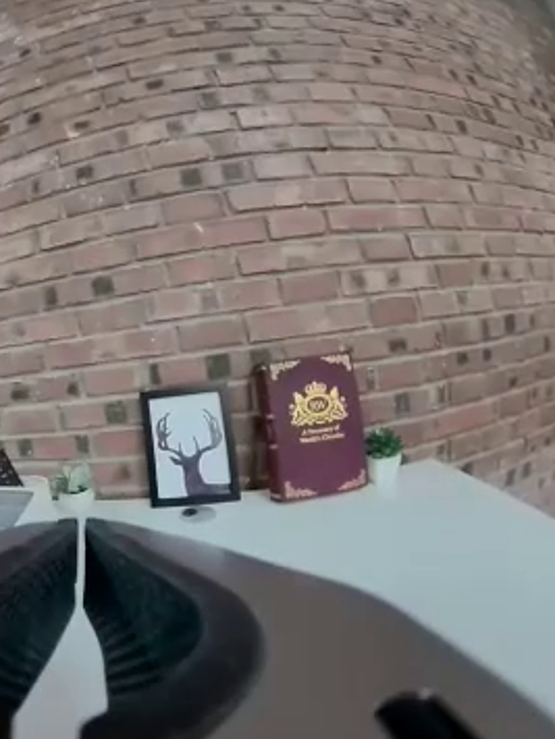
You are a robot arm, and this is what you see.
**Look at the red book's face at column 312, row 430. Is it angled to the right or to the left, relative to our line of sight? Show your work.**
Normal (right, down, forward): [0.32, -0.17, -0.93]
Result: right

